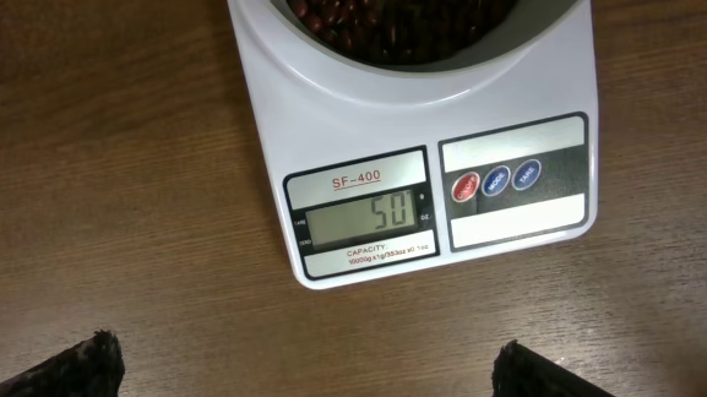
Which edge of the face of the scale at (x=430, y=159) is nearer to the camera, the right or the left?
Left
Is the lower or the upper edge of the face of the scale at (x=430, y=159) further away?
Lower
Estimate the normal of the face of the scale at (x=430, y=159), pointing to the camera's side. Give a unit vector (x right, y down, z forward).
[0.09, 0.23, -0.97]
